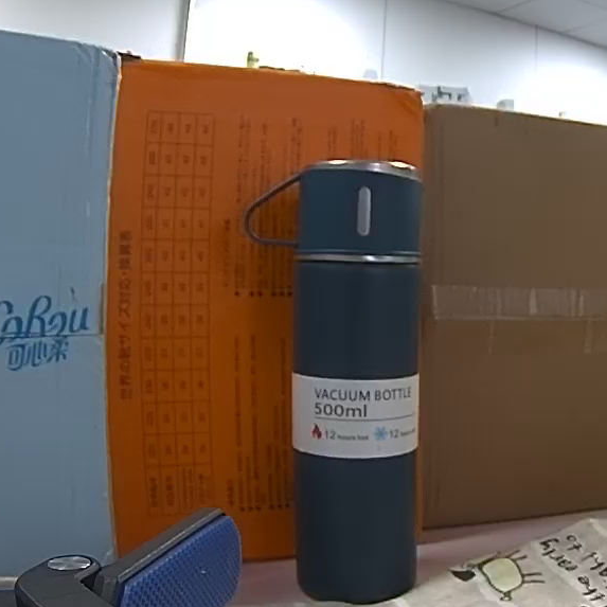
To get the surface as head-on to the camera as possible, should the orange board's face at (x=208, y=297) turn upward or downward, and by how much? 0°
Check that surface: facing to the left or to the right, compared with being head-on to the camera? Right
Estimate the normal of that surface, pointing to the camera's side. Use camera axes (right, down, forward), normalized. (0.30, 0.01, -0.95)
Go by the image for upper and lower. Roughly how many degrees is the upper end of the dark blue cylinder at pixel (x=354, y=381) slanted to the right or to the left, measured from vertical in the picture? Right by 1°
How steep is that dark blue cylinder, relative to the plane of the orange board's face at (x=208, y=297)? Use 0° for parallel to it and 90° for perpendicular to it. 0°
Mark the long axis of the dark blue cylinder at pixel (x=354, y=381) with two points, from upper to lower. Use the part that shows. (x=362, y=161) and (x=355, y=602)
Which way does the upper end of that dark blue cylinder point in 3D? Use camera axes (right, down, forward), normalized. (0.03, -1.00, -0.01)
